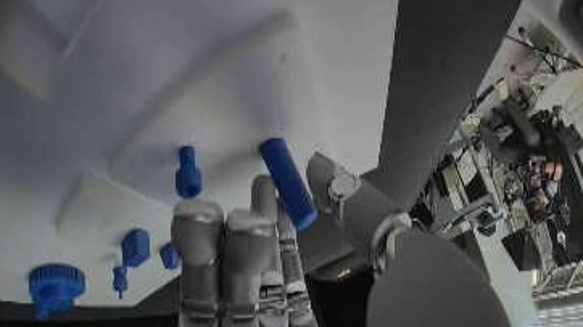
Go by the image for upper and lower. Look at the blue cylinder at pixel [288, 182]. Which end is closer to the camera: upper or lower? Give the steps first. Ends: upper [269, 138]; lower [307, 225]
Axis, lower to upper (right, down, forward): x=-0.46, y=-0.83, z=0.33
Result: Lower
